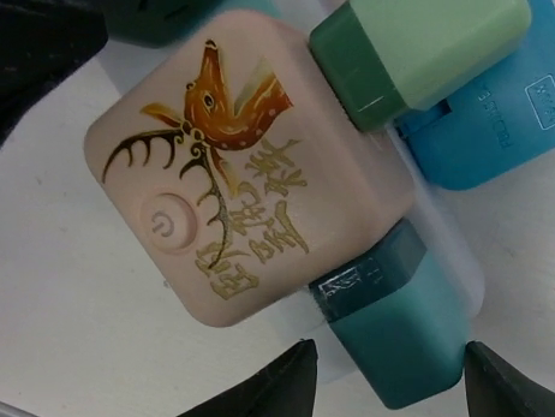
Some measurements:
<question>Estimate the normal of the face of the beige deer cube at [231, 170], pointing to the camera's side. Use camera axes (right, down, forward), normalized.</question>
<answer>x=-0.40, y=0.14, z=-0.90</answer>
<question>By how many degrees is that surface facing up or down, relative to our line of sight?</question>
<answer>5° down</answer>
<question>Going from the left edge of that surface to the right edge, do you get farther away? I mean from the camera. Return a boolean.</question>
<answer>False</answer>
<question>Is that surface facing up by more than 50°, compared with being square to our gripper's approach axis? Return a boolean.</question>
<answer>False</answer>
